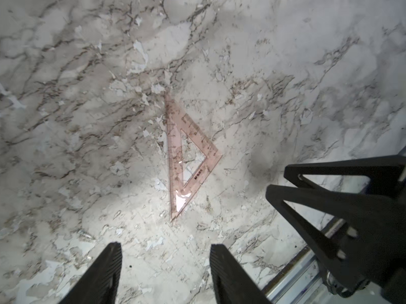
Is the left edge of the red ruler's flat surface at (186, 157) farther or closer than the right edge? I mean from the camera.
closer

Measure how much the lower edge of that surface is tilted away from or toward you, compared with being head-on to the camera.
away by 6°

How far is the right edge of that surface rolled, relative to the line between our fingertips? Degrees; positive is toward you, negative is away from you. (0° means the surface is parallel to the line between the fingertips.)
-18

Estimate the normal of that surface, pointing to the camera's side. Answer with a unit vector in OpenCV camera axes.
[0.51, 0.06, -0.86]

